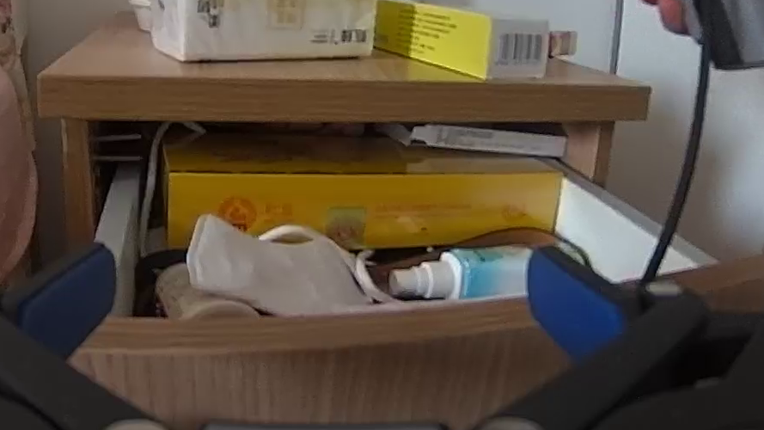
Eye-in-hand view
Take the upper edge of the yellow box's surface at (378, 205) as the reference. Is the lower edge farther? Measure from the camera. yep
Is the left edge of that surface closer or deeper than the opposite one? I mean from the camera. closer
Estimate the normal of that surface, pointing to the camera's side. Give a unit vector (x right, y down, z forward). (0.37, 0.33, -0.87)
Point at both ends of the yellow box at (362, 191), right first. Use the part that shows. (560, 204) and (164, 171)
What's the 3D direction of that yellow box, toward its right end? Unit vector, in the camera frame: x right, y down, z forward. (0.94, 0.07, 0.33)
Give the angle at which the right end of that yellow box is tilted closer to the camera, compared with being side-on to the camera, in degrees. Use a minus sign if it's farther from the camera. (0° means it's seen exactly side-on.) -19
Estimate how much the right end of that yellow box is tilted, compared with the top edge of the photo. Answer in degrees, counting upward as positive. -5
